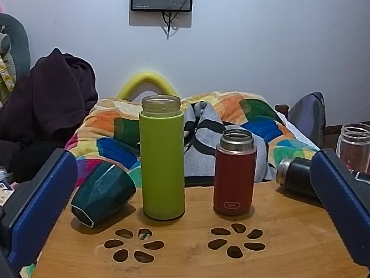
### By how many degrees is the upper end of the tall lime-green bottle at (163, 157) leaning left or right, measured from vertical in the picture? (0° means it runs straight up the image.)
3° left

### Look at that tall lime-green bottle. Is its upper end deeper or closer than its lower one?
closer

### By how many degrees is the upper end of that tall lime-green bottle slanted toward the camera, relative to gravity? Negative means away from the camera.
-2

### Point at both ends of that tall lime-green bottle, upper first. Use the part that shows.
(160, 94) and (166, 220)

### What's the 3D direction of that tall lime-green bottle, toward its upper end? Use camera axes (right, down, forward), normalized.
[-0.02, -0.95, -0.33]

